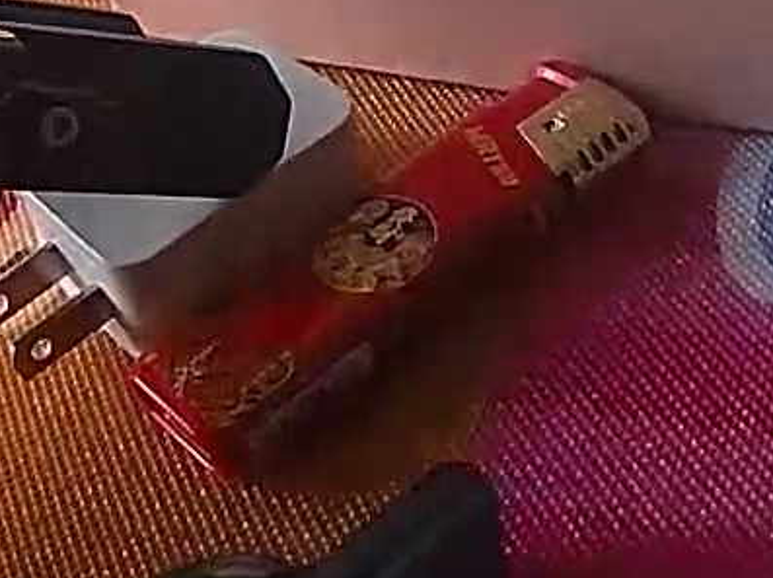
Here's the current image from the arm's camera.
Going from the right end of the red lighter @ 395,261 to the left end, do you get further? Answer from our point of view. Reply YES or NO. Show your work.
Ends: left 180,448; right 615,76
Axis, right to left (right, down, forward): [-0.71, 0.61, -0.35]
Result: NO

